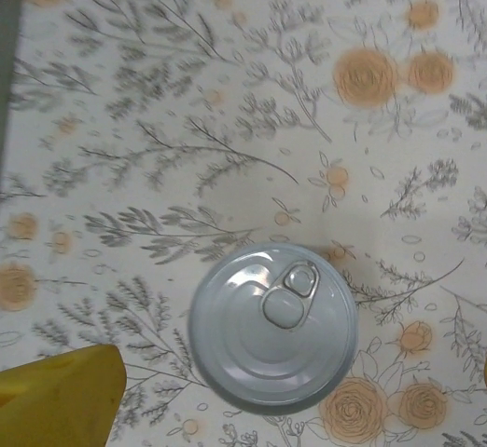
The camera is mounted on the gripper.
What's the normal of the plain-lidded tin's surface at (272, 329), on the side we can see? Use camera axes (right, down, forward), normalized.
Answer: [-0.18, -0.10, -0.98]
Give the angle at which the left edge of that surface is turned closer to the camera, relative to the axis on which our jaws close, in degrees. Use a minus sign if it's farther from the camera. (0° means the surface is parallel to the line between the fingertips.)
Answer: -1
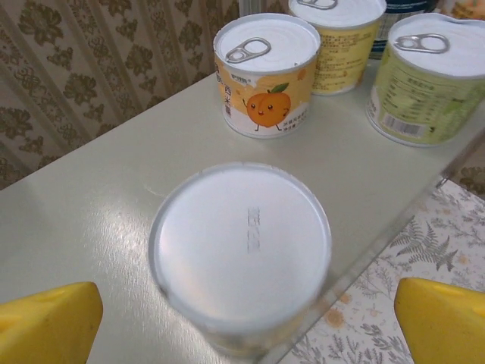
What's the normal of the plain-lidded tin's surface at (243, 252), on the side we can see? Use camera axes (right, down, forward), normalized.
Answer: [-0.06, -0.57, -0.82]
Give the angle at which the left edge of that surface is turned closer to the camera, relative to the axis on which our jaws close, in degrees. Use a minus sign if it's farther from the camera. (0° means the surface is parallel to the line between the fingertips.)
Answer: -3
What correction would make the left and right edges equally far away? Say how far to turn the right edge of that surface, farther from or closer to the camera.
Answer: Turn it farther from the camera by 4 degrees
